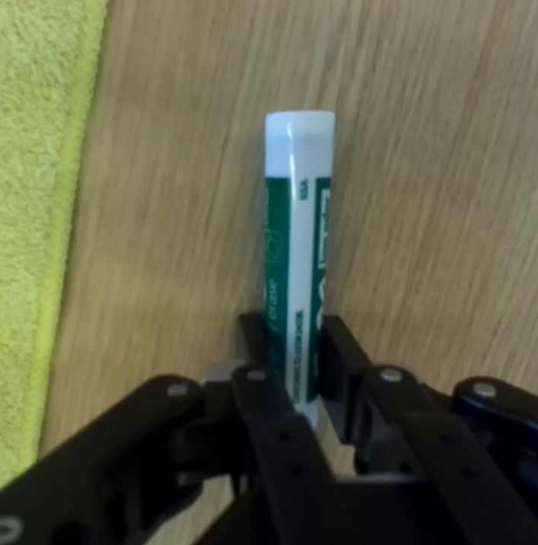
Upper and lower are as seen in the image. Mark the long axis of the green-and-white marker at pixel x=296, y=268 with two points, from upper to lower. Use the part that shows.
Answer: x=301, y=110 and x=292, y=423
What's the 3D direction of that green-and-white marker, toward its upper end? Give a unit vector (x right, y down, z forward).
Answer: (0.02, -0.98, -0.21)
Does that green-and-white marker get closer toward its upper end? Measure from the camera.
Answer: Yes
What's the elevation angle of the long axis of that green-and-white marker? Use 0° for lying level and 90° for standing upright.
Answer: 1 degree
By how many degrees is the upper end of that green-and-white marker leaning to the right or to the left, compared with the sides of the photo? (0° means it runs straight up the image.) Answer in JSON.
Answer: {"direction": "right", "degrees": 2}
